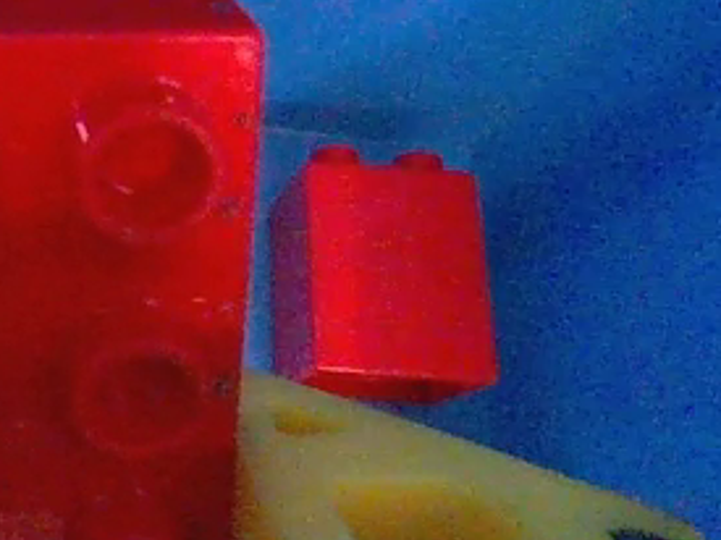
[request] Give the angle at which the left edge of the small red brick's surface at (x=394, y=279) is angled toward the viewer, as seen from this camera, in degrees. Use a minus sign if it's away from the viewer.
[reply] 16
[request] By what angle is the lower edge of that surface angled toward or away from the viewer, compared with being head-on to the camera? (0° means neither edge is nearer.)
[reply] 13 degrees toward
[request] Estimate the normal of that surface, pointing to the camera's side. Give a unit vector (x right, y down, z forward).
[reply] [0.25, -0.23, -0.94]
